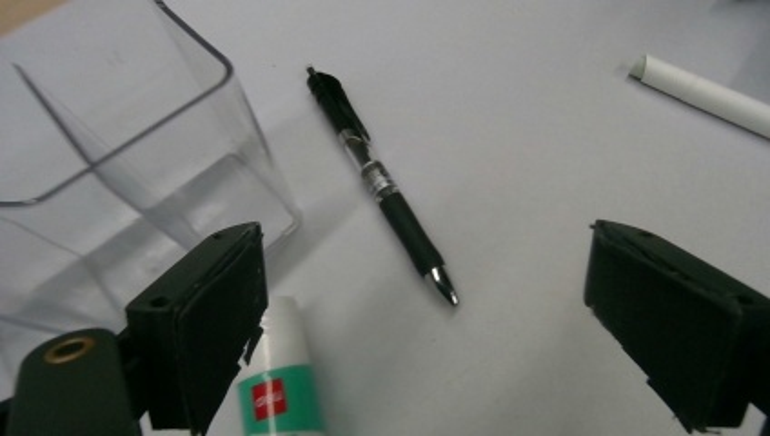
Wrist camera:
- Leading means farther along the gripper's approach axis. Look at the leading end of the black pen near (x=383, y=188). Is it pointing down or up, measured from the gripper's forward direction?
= up
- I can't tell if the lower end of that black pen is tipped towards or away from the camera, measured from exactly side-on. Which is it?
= towards
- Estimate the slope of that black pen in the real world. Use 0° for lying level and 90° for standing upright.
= 0 deg
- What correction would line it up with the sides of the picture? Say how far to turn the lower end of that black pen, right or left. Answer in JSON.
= {"turn": "left", "degrees": 30}
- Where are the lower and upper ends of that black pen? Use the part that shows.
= (x=452, y=306) and (x=311, y=65)
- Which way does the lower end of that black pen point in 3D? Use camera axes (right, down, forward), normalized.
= [0.44, 0.79, -0.43]
